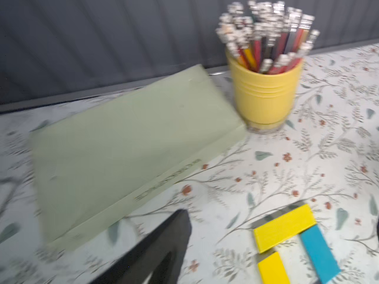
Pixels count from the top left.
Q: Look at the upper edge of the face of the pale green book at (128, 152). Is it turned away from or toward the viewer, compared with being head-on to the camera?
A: away from the viewer
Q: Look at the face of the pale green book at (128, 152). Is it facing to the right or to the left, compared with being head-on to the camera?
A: to the left
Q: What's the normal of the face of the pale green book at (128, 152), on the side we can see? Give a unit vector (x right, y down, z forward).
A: x=-0.24, y=-0.47, z=-0.85
